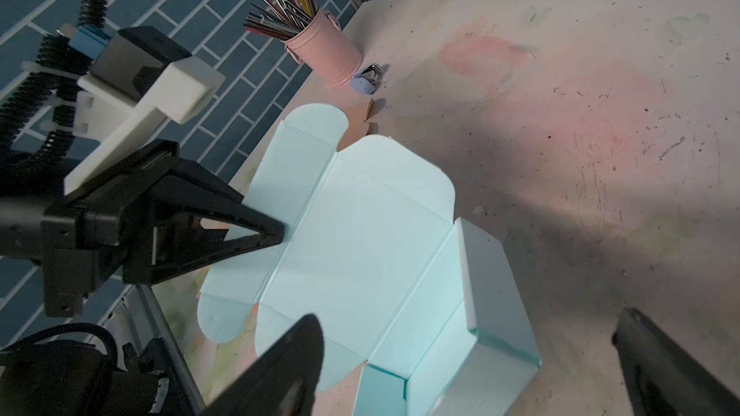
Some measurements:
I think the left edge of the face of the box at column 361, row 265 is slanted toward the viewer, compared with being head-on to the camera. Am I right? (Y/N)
N
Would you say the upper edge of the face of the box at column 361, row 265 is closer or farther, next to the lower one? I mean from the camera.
Closer
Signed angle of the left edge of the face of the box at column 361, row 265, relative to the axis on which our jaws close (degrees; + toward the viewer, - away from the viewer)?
-2
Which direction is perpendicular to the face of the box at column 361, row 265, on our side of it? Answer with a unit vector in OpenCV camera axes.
(-0.30, 0.32, -0.90)
